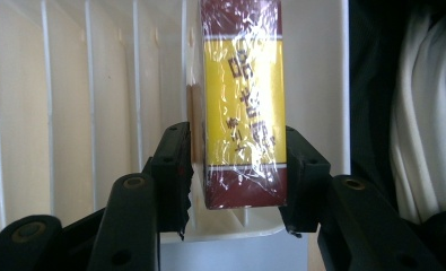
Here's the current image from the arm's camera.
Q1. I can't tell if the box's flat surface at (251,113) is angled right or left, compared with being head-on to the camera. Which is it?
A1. right

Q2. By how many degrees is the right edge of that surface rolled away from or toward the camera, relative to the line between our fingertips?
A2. away by 5°

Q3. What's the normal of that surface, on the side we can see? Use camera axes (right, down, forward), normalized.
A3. [0.15, 0.03, -0.99]

